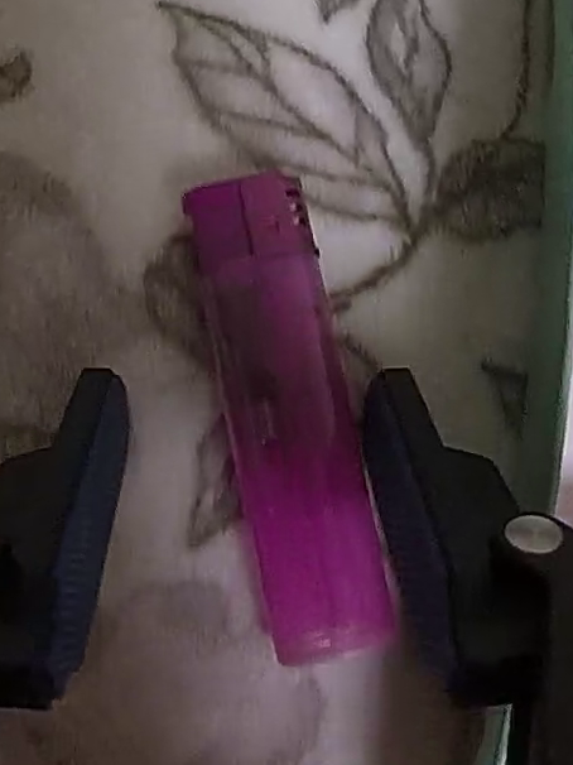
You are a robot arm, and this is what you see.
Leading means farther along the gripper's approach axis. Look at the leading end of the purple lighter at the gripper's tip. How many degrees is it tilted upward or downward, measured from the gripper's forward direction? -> up by 59 degrees
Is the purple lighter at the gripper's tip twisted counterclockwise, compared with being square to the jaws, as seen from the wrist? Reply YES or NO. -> YES
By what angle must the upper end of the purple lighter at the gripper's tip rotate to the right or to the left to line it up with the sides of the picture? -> turn it right by 12 degrees
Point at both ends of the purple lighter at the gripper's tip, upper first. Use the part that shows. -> (237,177) and (341,658)
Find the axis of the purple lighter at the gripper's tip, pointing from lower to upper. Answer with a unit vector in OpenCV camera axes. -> x=-0.21, y=-0.98, z=0.03
